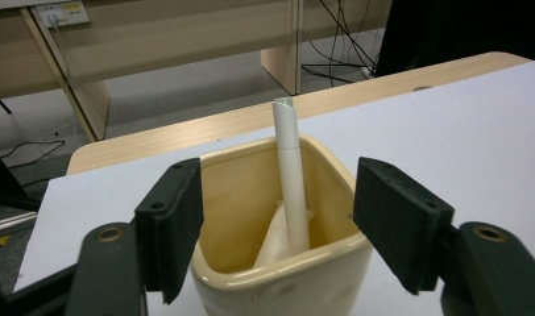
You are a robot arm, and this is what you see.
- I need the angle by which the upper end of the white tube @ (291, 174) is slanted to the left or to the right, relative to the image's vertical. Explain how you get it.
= Ends: upper (282, 98); lower (301, 254)
Result: 7 deg left.
